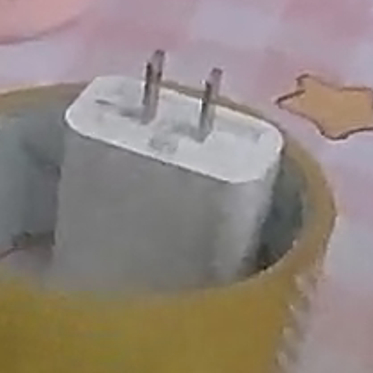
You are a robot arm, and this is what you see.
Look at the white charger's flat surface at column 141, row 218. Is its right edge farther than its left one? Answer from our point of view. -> No
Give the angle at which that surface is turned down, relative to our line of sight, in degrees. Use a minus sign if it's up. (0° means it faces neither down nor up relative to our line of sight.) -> 27
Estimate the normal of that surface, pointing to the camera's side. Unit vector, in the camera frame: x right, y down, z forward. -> x=-0.33, y=0.41, z=-0.85
